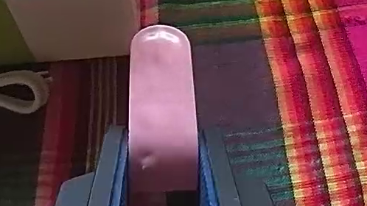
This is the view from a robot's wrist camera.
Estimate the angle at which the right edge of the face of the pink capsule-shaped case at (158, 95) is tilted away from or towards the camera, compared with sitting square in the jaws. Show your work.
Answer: Normal (right, down, forward): [-0.01, -0.51, -0.86]
Line between the fingertips: [1.00, 0.00, 0.06]
Result: Towards the camera by 4°.
